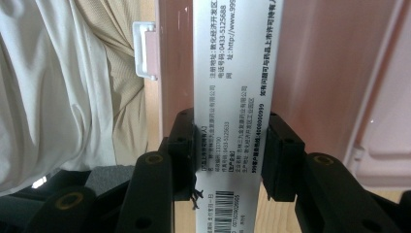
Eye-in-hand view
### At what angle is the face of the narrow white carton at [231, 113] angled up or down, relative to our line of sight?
19 deg down

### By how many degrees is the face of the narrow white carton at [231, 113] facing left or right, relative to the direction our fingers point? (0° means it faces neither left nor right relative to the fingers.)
2 deg left

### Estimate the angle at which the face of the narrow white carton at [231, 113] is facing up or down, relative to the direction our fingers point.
3 deg down

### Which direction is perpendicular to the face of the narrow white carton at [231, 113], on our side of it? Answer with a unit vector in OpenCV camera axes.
x=-0.03, y=0.35, z=-0.94

